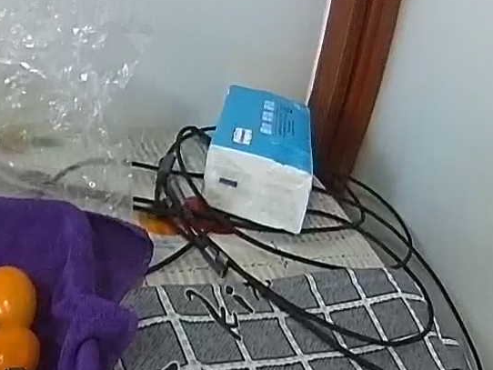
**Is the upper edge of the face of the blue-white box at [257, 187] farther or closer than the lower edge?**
Closer.

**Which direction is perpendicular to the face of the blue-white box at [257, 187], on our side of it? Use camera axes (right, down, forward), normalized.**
(-0.10, 0.41, -0.90)

